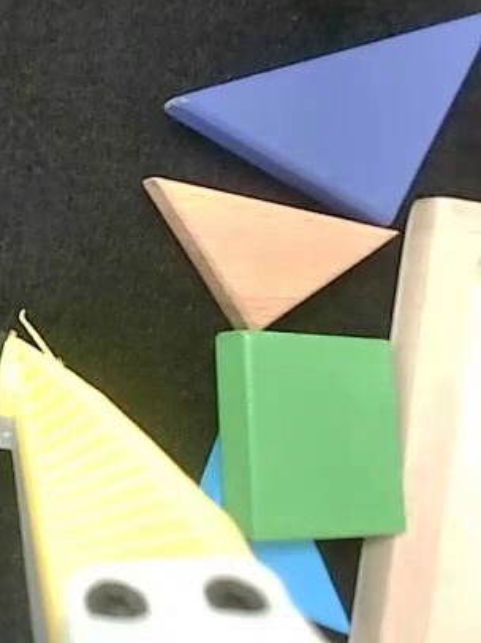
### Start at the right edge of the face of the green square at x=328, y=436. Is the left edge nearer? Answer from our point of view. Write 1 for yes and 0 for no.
1

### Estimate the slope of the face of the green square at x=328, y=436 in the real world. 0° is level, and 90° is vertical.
9 degrees

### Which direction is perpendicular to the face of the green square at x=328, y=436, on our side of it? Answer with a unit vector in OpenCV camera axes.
x=0.54, y=-0.02, z=-0.84

